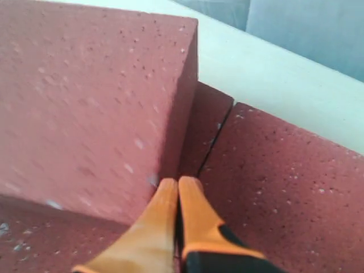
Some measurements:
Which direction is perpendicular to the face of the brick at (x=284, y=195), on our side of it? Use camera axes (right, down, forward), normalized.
x=-0.11, y=-0.19, z=-0.98
